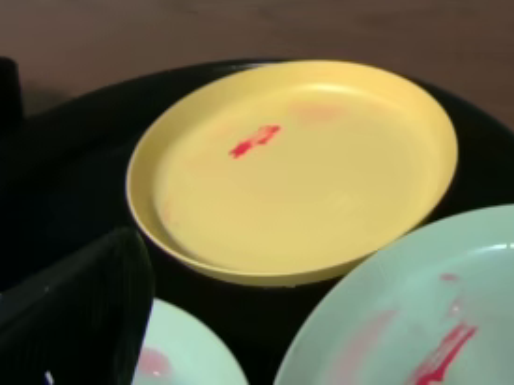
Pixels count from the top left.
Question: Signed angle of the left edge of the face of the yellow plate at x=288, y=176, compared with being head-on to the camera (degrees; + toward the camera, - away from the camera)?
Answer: -9

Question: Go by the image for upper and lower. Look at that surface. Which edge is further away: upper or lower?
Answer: Upper

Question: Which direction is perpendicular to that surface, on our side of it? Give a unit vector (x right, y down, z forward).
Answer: [-0.14, -0.72, -0.67]

